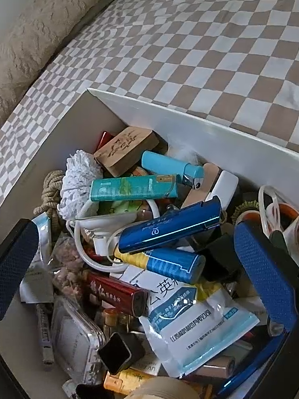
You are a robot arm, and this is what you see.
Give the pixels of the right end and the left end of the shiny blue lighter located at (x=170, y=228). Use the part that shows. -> (x=222, y=208) and (x=117, y=245)
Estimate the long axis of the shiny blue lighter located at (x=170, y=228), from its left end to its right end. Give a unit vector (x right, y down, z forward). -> (0.80, -0.35, -0.48)
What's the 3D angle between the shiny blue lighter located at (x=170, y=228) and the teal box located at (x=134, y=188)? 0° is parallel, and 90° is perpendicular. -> 22°
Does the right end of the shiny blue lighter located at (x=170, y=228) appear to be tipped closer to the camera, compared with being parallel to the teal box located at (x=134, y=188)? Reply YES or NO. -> YES
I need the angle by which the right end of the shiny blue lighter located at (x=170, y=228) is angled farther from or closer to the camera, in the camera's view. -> 28° closer
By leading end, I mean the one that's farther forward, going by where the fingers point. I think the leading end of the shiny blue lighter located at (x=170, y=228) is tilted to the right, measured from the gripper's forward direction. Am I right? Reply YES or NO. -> NO
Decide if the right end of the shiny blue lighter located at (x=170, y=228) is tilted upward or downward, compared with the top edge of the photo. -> up
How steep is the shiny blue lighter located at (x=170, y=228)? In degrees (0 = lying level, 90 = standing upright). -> 3°
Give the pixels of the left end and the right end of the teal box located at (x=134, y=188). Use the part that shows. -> (x=89, y=190) and (x=178, y=185)
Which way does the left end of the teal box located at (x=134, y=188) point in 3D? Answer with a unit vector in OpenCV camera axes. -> (-0.95, 0.05, 0.30)
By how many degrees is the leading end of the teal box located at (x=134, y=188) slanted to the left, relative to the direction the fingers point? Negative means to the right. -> 72
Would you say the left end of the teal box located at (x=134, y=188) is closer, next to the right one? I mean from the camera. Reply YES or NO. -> NO
